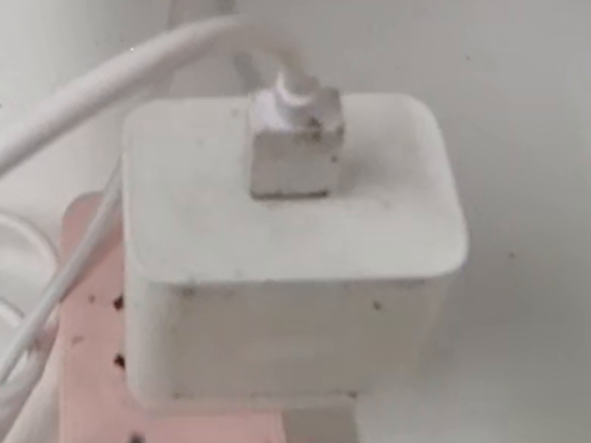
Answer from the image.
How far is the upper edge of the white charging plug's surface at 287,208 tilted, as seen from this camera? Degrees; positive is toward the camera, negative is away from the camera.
-28

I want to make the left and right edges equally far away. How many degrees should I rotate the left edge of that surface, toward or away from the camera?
Turn it 8° away from the camera.

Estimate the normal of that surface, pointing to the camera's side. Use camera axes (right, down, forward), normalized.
(0.13, -0.45, -0.88)

